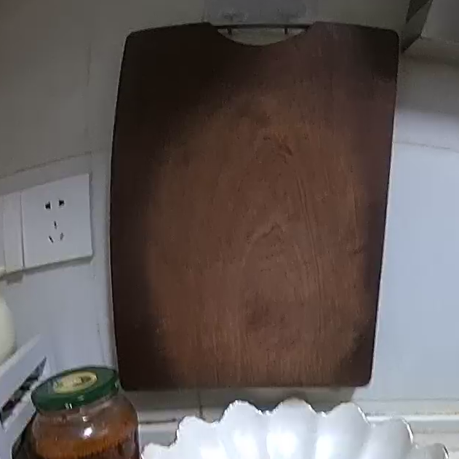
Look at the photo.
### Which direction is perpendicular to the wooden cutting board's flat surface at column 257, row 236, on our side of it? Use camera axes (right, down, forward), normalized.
x=-0.09, y=0.01, z=-1.00

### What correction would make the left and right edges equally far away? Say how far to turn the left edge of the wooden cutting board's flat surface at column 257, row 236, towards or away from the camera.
turn it towards the camera by 2 degrees

